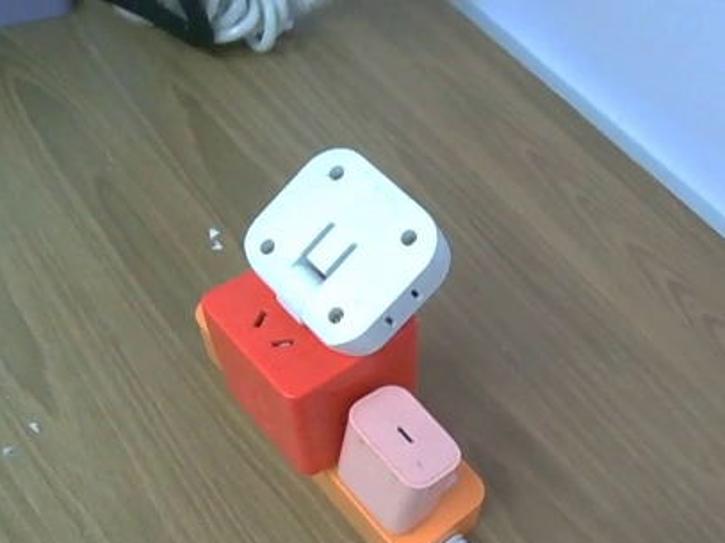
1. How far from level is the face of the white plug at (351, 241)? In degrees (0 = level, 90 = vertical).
29°.
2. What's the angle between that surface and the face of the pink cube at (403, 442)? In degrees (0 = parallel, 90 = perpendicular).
31°.
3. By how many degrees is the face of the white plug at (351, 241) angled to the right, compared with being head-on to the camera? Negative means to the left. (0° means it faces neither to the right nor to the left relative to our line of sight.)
-27
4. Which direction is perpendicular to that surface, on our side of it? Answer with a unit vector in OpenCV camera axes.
[-0.40, -0.39, -0.83]
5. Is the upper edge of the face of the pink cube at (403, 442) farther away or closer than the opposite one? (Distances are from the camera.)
Farther away.
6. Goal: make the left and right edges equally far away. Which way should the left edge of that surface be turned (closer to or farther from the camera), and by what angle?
Turn it farther from the camera by 7°.
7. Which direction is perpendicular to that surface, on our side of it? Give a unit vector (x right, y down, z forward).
[0.08, -0.63, -0.78]
